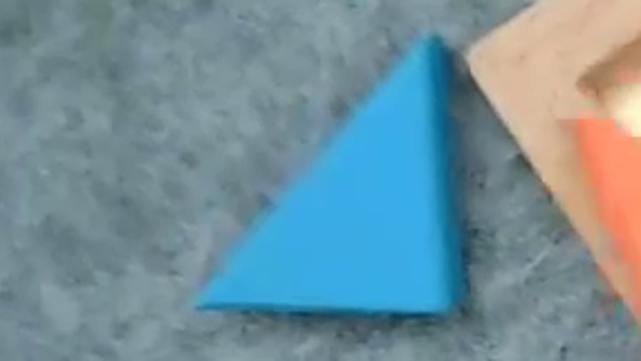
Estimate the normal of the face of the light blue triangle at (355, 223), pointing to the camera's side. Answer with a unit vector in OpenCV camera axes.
[-0.37, 0.14, -0.92]

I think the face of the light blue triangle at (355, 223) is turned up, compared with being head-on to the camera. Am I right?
No

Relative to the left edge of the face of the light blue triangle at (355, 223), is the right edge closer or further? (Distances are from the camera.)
Closer

